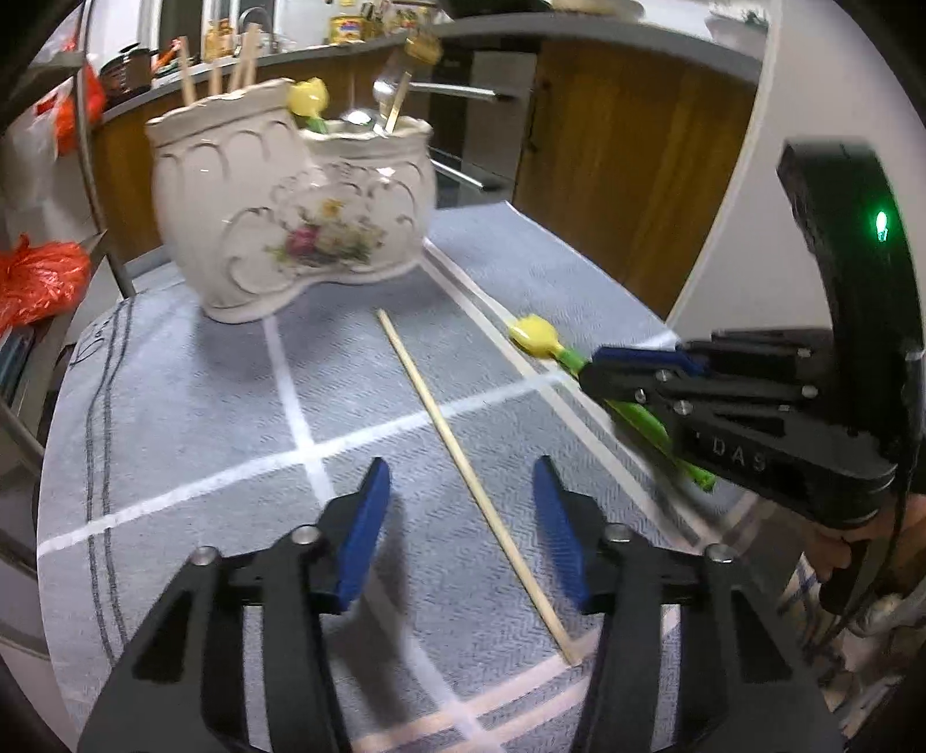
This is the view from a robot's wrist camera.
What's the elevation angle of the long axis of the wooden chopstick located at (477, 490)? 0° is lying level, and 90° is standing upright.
0 degrees
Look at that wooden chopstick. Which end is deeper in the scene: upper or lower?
the upper end
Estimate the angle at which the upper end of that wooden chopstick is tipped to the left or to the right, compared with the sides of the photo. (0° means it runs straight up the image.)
to the left by 29 degrees
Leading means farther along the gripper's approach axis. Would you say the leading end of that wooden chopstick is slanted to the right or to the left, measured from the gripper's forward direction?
to the left
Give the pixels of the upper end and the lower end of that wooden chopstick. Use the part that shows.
(380, 308) and (579, 663)
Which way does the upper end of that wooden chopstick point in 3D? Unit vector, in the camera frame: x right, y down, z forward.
[-0.45, -0.70, 0.56]
